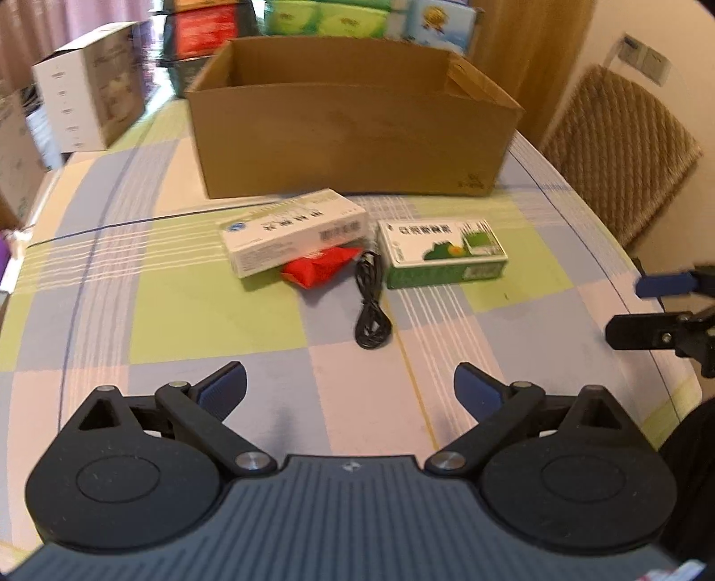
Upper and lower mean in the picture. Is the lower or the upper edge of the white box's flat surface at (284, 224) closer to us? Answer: Lower.
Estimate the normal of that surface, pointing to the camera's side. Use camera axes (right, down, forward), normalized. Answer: x=-0.04, y=-0.79, z=-0.62
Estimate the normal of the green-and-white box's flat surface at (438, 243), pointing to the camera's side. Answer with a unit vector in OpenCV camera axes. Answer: x=0.10, y=-0.58, z=-0.81
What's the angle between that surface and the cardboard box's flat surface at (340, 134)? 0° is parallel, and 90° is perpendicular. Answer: 88 degrees.
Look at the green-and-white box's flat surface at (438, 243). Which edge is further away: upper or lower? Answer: Upper.
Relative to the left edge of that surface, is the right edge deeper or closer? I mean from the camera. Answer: Deeper.
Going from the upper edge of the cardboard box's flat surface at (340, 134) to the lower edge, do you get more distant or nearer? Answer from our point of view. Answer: More distant.
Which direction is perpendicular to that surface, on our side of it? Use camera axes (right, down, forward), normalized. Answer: x=0.14, y=0.84, z=-0.53
